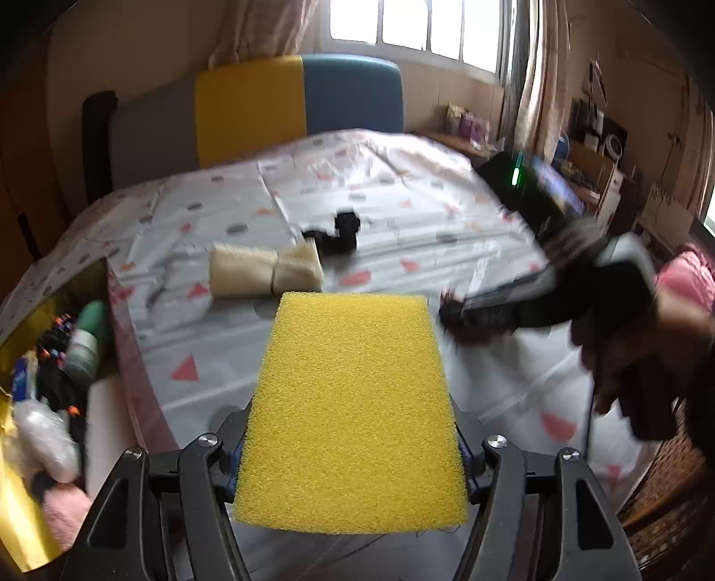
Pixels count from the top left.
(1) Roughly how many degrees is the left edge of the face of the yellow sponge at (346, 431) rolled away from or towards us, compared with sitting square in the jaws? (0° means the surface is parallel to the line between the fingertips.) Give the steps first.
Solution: Normal (right, down, forward): (0.01, -0.81, -0.59)
Line between the fingertips: (1.00, 0.01, 0.03)
Result: 1 degree away from us
